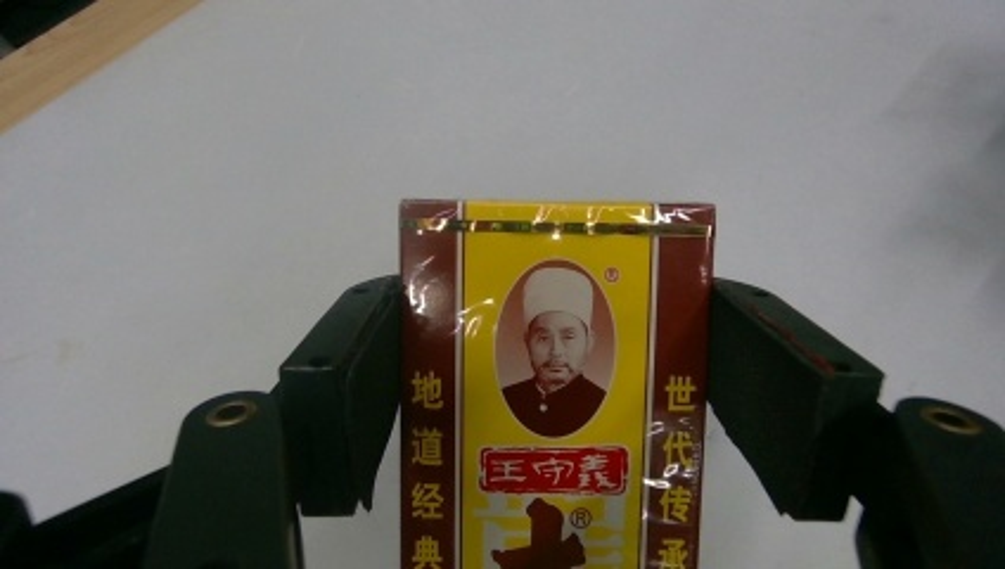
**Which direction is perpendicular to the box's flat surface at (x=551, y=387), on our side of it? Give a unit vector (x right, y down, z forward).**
x=0.00, y=-0.01, z=-1.00

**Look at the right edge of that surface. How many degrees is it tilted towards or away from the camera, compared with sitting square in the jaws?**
0°

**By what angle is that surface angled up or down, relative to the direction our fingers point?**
18° up

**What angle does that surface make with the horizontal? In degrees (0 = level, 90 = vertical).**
26°

